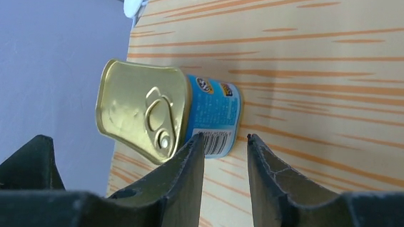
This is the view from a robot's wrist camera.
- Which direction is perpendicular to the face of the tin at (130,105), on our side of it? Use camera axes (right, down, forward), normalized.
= (-0.71, -0.04, -0.70)
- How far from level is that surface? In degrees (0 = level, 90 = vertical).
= 3 degrees.
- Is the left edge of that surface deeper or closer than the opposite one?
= Deeper.
